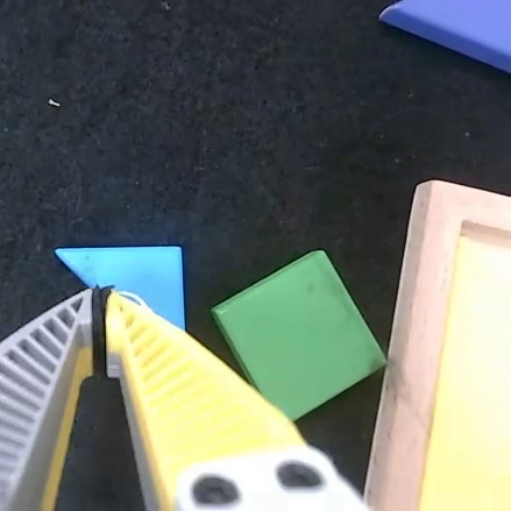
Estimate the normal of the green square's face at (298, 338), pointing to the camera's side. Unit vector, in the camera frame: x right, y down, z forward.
[0.29, -0.07, -0.95]
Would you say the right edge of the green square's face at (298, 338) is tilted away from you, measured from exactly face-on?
Yes.
